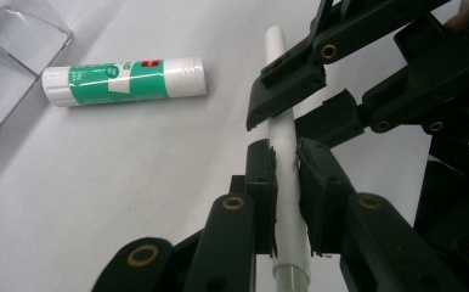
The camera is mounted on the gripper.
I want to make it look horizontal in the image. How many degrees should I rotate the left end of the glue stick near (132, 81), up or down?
turn it up by 5 degrees
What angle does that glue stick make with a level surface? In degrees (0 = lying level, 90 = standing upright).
0 degrees
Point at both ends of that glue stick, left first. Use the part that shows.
(44, 89) and (203, 75)
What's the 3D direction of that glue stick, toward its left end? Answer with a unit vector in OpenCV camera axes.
[-0.99, 0.12, -0.06]
